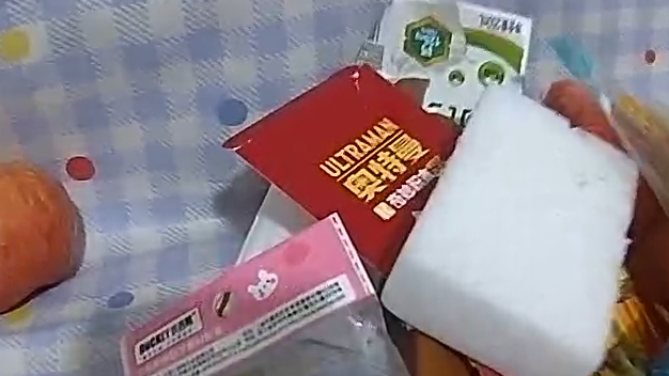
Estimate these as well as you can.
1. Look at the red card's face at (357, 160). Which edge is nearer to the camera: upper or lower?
lower
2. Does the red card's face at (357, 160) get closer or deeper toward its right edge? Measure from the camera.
deeper
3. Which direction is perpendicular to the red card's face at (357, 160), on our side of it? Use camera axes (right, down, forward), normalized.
[0.21, -0.64, -0.74]
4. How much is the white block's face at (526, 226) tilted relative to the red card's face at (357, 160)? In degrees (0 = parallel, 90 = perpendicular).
1 deg
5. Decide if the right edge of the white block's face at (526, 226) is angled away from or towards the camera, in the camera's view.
away
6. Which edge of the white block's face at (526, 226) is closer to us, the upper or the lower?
lower
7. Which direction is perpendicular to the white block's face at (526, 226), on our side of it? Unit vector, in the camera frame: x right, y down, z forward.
[0.22, -0.62, -0.76]
